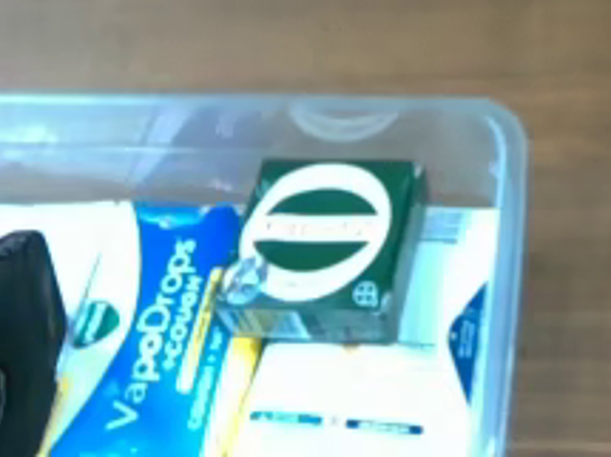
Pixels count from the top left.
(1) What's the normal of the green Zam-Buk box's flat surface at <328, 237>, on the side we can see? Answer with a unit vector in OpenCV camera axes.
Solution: (-0.30, -0.53, -0.80)
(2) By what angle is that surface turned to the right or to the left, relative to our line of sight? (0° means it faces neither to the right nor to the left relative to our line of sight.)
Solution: to the left by 19°
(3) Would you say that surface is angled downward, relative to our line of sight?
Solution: nope
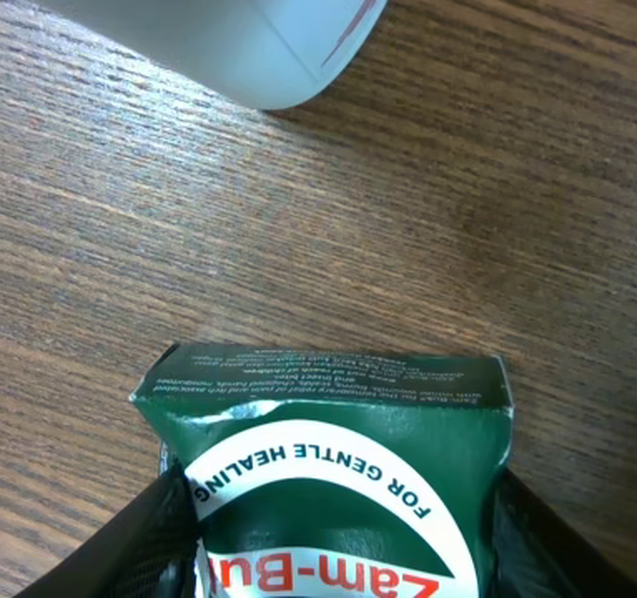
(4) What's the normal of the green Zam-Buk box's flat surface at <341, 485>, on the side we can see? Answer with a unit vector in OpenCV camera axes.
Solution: (-0.15, 0.14, -0.98)
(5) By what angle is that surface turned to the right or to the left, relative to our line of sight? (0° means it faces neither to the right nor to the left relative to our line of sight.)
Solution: to the left by 7°
